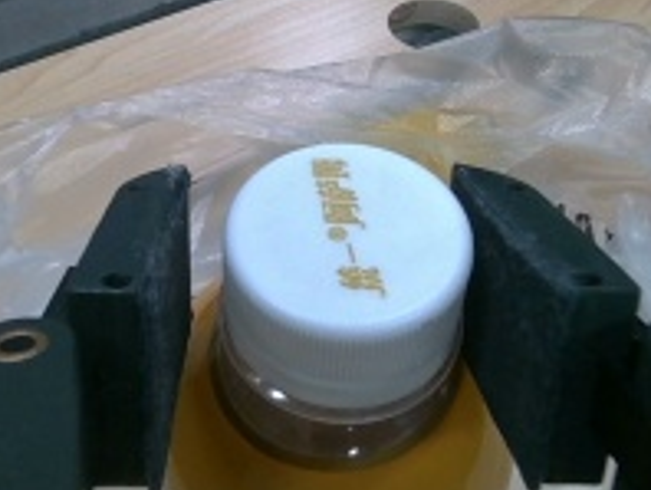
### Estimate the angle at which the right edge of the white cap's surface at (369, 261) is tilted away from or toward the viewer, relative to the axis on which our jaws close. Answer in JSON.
{"direction": "away", "degrees": 3}

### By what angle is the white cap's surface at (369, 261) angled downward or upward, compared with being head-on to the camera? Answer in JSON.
{"direction": "up", "degrees": 40}

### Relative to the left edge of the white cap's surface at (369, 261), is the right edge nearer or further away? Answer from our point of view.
Further away.

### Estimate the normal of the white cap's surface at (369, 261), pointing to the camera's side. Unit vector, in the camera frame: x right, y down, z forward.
[0.13, -0.65, -0.75]

